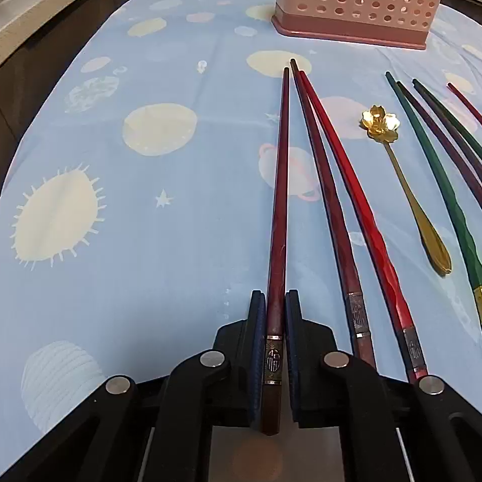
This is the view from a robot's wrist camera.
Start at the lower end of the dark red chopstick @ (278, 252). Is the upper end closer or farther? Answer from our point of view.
Farther.
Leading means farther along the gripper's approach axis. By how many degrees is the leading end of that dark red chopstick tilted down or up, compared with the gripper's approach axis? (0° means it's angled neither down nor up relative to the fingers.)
Up by 40 degrees.
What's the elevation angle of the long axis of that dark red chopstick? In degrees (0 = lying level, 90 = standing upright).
1 degree.
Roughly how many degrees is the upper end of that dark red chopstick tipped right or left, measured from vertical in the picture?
Right by 3 degrees.
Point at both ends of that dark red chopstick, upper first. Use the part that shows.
(286, 68) and (269, 434)
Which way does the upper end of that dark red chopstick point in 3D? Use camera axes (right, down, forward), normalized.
x=0.10, y=-0.86, z=0.50
